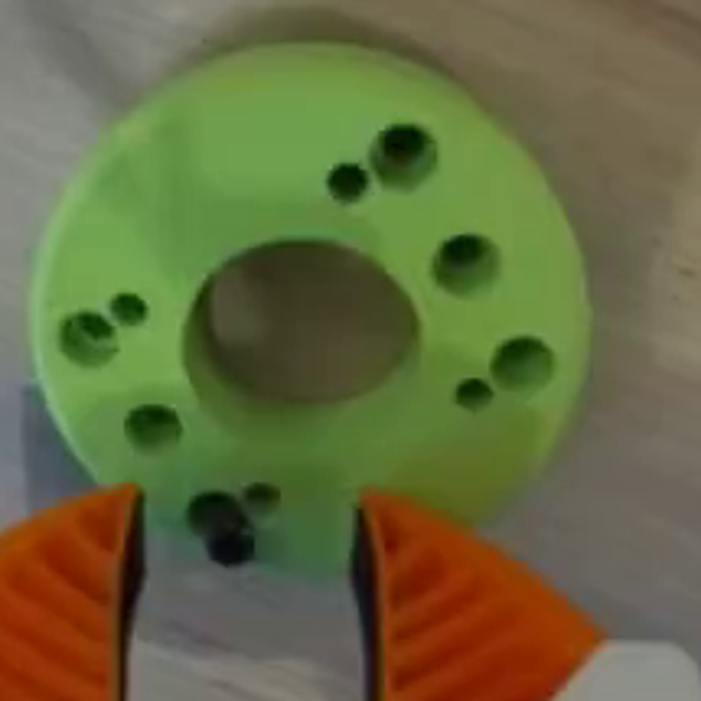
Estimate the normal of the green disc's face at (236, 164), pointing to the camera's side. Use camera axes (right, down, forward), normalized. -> [-0.02, 0.41, -0.91]
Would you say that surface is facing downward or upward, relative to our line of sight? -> downward
